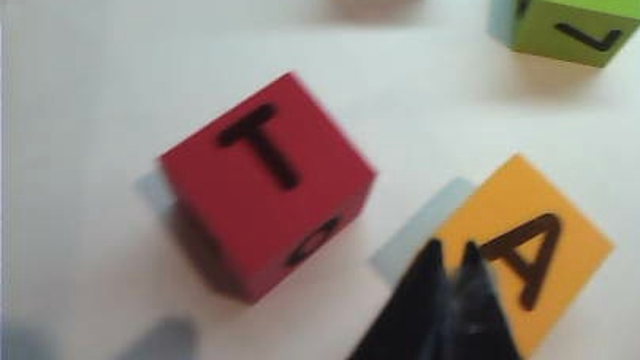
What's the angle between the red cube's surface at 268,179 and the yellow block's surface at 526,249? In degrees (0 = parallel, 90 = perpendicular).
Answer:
1°
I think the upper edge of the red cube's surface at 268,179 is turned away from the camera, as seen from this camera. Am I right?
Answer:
yes
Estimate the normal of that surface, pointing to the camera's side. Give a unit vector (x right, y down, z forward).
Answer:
x=0.02, y=-0.29, z=-0.96
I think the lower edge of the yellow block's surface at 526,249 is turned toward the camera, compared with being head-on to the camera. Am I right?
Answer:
yes
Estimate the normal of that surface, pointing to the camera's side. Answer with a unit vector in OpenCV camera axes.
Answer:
x=0.03, y=-0.29, z=-0.96
